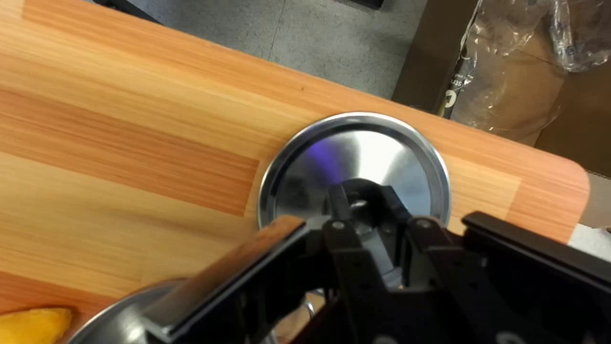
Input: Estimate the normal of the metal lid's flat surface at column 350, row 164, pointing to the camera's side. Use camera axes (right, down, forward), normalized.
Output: (0.05, 0.19, -0.98)
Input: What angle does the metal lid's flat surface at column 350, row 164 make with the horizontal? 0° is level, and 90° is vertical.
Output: 1°.
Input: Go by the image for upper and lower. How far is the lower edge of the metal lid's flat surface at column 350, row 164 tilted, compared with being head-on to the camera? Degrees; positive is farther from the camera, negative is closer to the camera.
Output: 10
